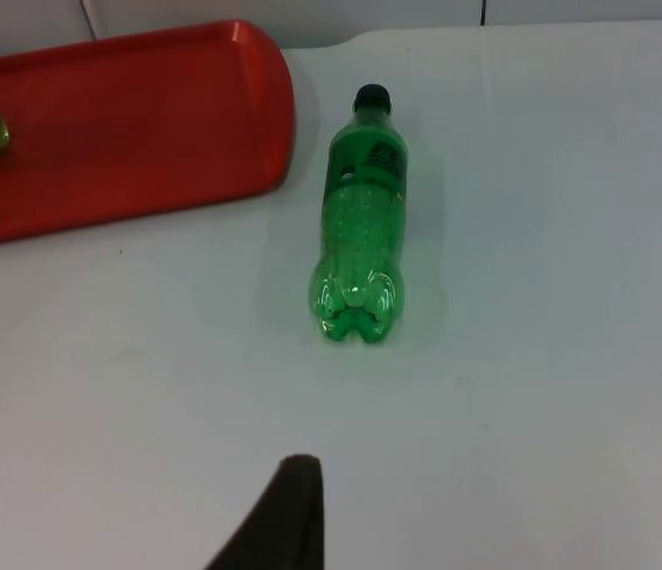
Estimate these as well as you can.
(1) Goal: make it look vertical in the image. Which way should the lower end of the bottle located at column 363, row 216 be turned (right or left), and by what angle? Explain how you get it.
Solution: Ends: lower column 355, row 341; upper column 373, row 84
Result: turn it right by 4 degrees
